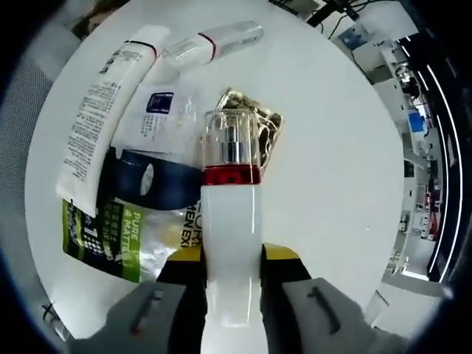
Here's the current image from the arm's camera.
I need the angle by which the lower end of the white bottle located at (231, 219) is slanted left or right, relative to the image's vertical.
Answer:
3° right
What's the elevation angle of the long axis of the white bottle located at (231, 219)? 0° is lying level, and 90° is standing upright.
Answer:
6°
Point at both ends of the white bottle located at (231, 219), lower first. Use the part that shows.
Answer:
(237, 325) and (226, 110)
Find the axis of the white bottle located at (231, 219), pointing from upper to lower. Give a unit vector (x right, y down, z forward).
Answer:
[0.05, 0.99, -0.12]
